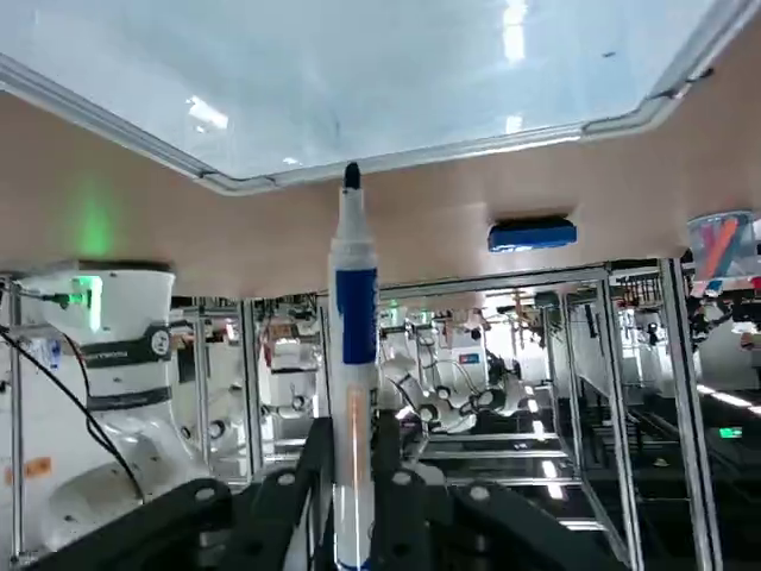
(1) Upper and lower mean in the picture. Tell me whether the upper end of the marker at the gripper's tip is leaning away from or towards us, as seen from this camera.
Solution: towards
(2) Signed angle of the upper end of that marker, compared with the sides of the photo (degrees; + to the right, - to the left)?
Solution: 0
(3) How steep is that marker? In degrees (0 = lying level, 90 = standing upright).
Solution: 75°
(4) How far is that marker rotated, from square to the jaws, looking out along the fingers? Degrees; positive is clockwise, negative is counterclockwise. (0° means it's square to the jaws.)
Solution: 1
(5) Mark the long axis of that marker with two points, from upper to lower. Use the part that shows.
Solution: (x=353, y=163) and (x=352, y=569)
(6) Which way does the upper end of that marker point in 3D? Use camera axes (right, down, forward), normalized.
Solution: (0.01, -0.98, -0.18)
